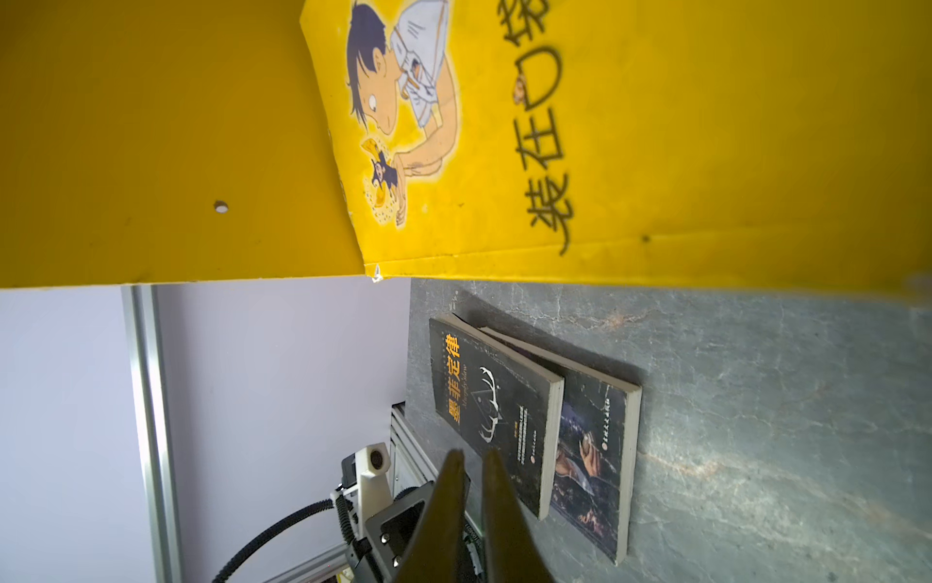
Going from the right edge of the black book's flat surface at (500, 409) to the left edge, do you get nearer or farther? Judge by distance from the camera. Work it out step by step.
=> Normal (right, down, forward): x=-0.80, y=0.15, z=-0.58
Result: farther
